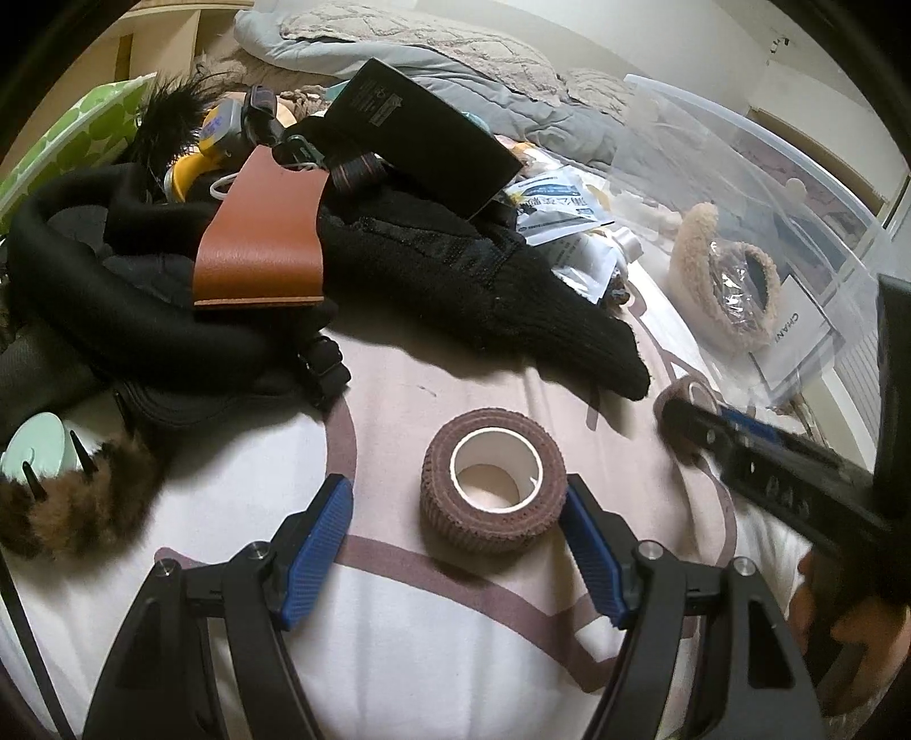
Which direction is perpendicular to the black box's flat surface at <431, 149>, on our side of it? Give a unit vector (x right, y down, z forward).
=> [-0.11, 0.50, -0.86]
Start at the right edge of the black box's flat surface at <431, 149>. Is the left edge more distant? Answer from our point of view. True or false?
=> true
